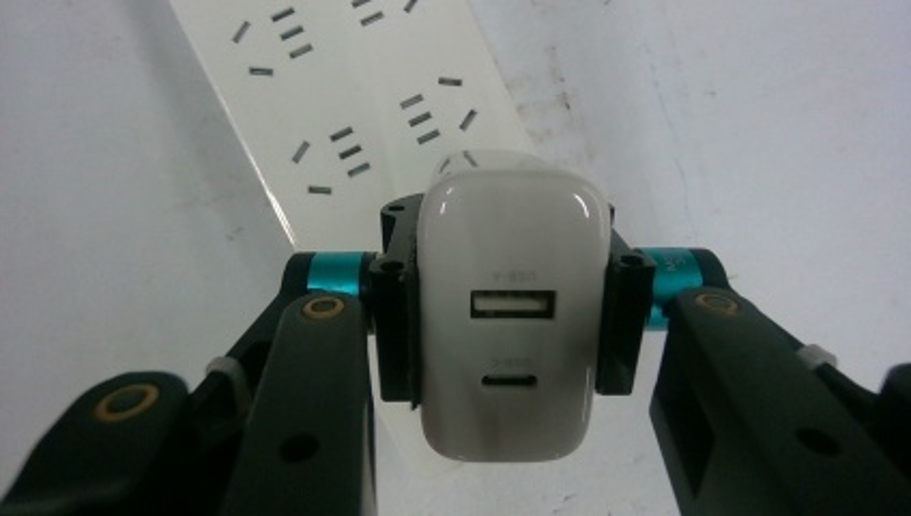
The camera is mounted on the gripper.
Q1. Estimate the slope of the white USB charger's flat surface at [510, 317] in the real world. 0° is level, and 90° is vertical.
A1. 11°

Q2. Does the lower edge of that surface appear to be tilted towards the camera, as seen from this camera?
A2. no

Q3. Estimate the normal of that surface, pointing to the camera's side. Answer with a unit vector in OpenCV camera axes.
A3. x=0.00, y=0.24, z=-0.97

